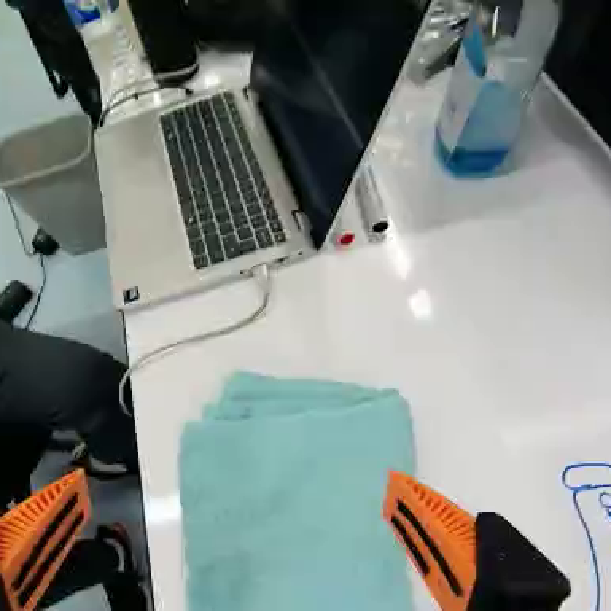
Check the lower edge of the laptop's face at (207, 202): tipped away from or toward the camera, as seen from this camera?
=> Toward
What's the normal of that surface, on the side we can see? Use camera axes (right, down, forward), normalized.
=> (-0.03, -0.55, -0.83)
